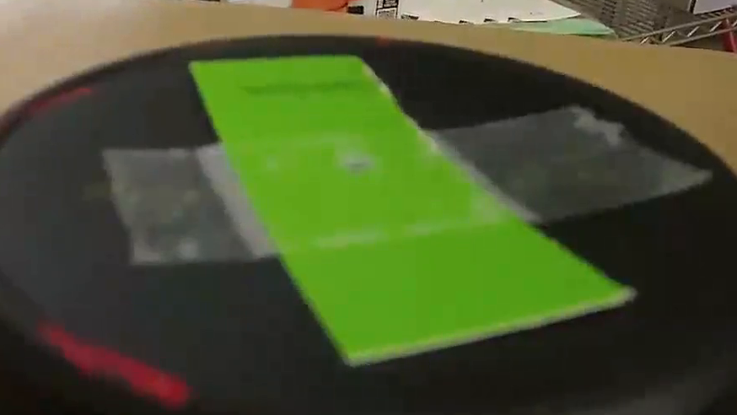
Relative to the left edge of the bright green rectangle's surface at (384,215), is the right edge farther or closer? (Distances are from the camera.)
Farther.
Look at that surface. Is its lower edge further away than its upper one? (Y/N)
N
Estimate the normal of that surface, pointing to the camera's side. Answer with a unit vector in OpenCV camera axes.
(0.08, -0.84, -0.53)
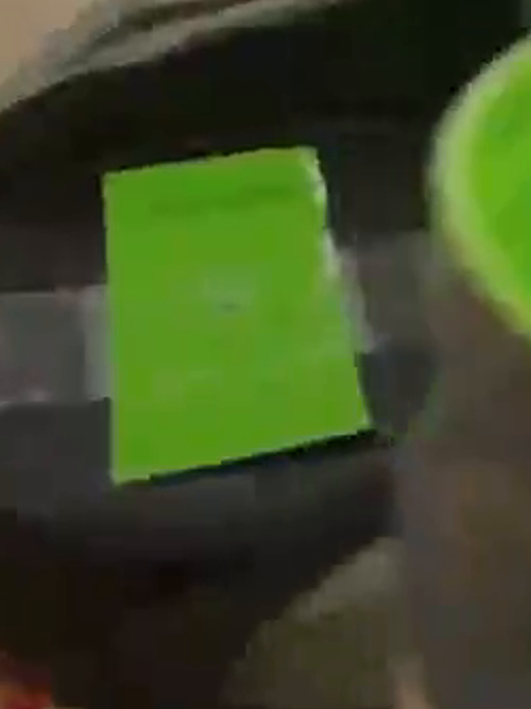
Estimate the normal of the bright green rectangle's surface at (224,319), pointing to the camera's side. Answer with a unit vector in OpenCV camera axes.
(-0.16, -0.83, -0.54)
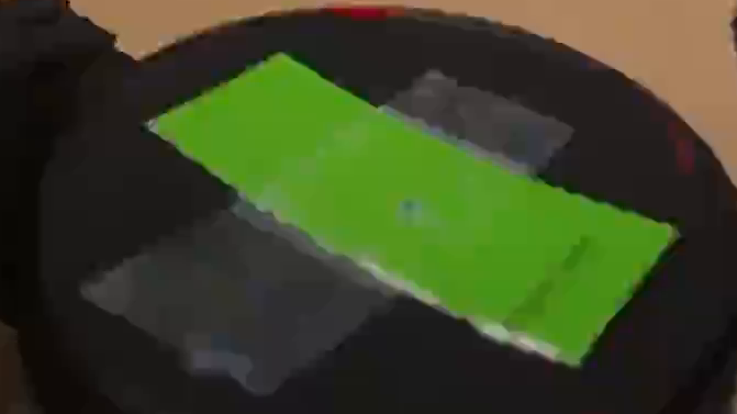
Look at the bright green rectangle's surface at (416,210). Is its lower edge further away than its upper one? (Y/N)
N
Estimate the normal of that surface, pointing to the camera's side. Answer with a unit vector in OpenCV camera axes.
(0.05, -0.72, -0.69)
